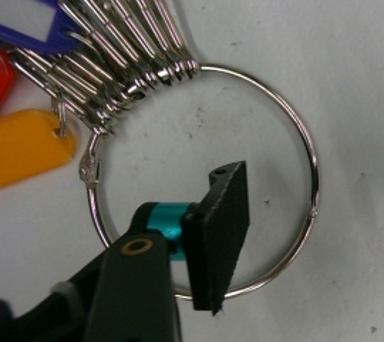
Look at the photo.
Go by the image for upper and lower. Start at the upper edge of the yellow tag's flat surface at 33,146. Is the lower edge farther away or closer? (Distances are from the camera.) Farther away
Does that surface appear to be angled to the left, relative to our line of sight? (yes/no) Yes
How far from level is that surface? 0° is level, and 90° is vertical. 14°
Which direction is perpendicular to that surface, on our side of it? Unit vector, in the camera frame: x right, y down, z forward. x=-0.10, y=0.30, z=-0.95
